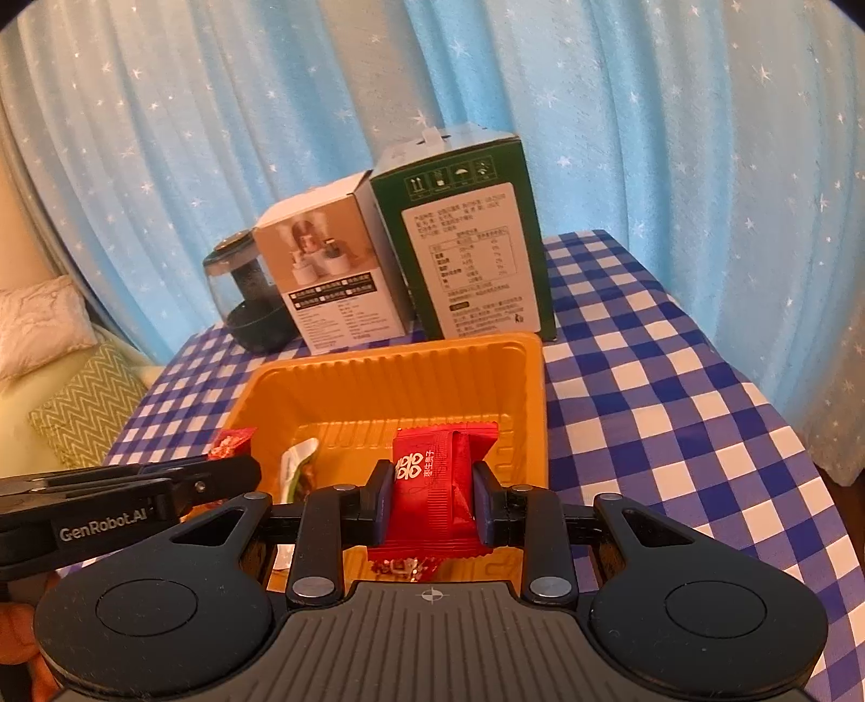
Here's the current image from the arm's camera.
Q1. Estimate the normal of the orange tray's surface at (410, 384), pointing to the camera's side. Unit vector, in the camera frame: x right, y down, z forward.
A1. (-0.22, 0.47, -0.86)

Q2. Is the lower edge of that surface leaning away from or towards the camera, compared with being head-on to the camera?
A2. Away from the camera

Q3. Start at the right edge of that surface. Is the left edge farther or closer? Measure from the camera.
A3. Farther

